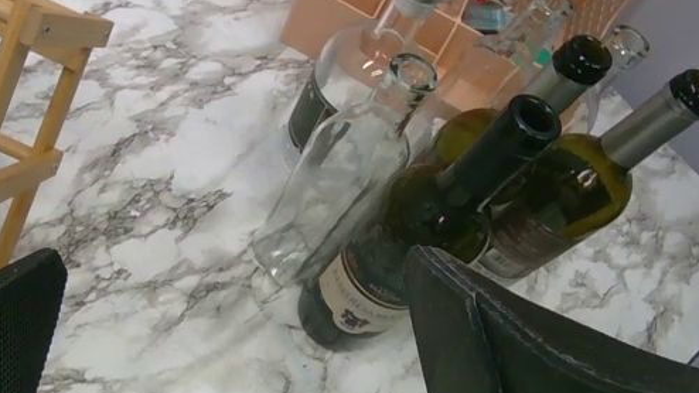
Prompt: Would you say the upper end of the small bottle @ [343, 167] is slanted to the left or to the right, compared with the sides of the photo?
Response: right

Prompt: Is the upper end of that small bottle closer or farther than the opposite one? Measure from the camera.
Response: closer

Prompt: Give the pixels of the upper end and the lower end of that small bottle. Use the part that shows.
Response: [428, 62] and [261, 268]

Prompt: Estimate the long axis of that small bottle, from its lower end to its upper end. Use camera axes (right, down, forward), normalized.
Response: [0.44, -0.50, -0.75]

